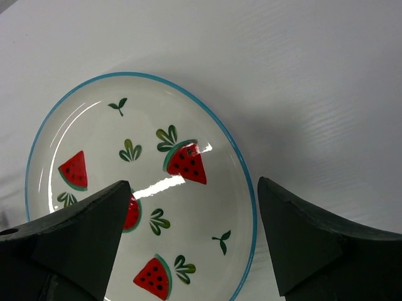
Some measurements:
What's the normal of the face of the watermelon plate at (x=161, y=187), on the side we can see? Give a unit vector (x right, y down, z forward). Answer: (-0.33, 0.07, -0.94)
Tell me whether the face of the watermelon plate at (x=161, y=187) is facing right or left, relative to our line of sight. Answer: Left.
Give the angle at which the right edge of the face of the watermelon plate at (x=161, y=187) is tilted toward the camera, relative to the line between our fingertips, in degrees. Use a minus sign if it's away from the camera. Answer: 18
